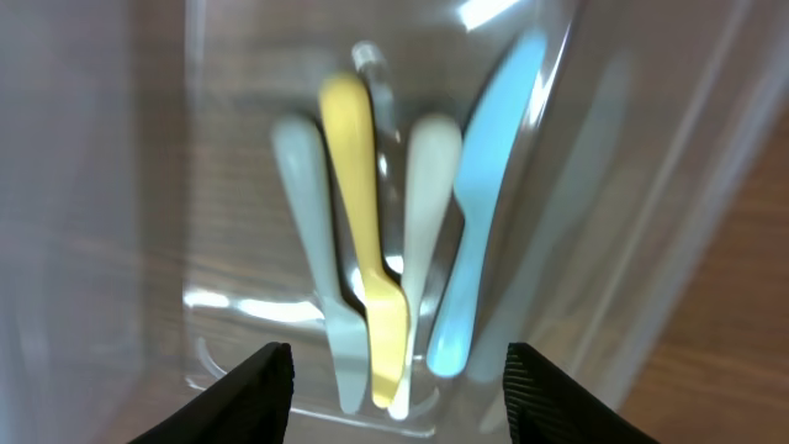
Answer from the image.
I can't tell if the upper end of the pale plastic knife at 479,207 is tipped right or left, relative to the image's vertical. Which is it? right
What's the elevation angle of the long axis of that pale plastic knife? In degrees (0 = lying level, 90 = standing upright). 2°
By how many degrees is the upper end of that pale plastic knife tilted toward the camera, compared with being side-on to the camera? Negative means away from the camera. 18
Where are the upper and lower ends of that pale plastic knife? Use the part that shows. 516,28 and 442,377
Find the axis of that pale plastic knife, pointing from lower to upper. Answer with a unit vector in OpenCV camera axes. x=0.13, y=-0.93, z=-0.33
